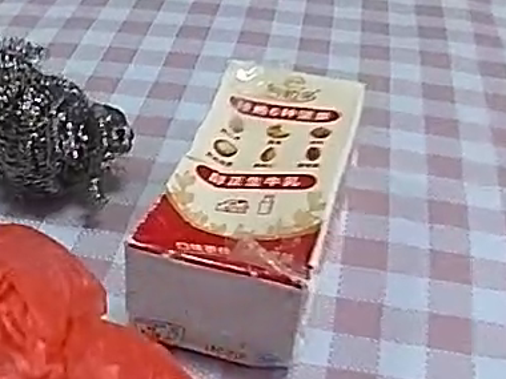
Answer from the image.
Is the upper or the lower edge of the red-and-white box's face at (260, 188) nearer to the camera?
The lower edge.
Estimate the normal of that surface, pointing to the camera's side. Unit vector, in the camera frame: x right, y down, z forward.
[0.04, -0.79, -0.61]
